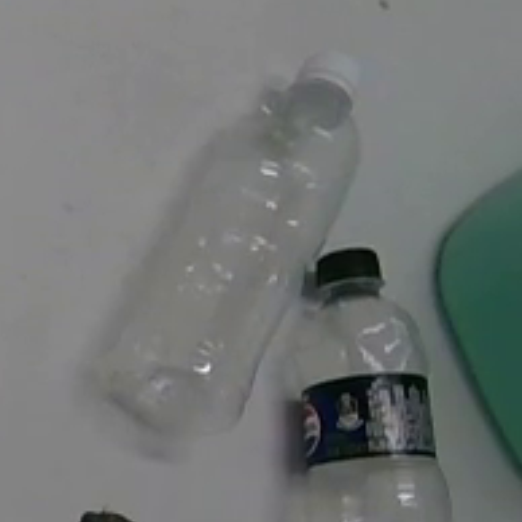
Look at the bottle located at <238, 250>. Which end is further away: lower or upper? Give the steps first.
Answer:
Ends: upper <339, 54>; lower <146, 426>
Axis, lower to upper (right, down, forward): x=0.37, y=-0.79, z=0.48
Result: the upper end
